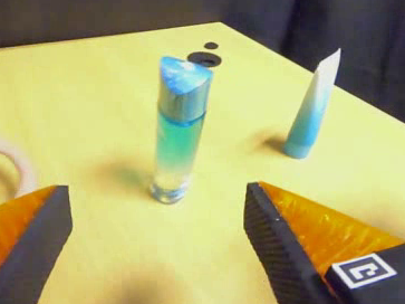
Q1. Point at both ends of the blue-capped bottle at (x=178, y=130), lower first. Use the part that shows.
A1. (x=167, y=202) and (x=187, y=58)

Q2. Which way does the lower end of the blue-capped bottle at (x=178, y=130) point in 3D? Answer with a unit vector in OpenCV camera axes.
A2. (-0.13, 0.69, 0.71)

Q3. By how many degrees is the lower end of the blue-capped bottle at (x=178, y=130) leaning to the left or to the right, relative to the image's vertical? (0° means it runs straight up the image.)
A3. 8° left

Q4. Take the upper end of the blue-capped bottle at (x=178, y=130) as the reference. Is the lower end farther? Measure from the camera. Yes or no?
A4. Yes

